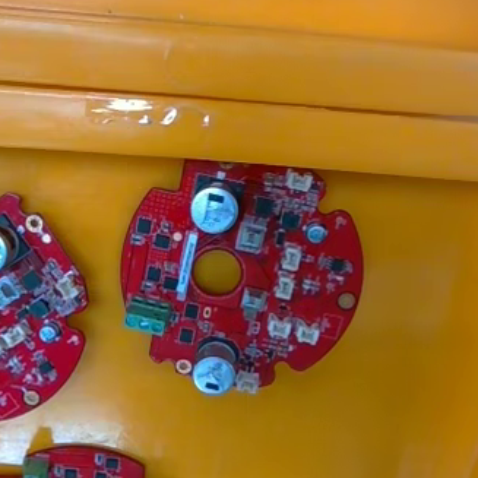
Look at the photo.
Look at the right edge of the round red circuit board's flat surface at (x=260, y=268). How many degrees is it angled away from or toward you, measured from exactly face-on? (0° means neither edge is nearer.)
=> 0°
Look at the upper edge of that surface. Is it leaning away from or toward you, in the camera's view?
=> toward
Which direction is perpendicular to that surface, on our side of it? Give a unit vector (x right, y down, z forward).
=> [-0.03, 0.23, -0.97]
